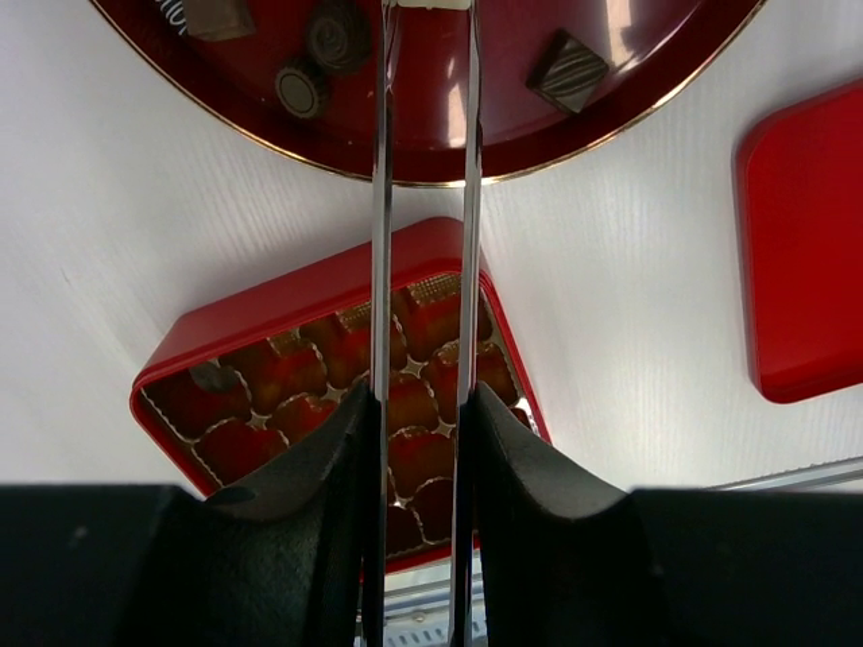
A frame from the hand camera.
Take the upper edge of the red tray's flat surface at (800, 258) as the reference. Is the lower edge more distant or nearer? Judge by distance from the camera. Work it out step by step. Normal (right, down, forward): (0.06, 0.51, -0.86)
Result: More distant
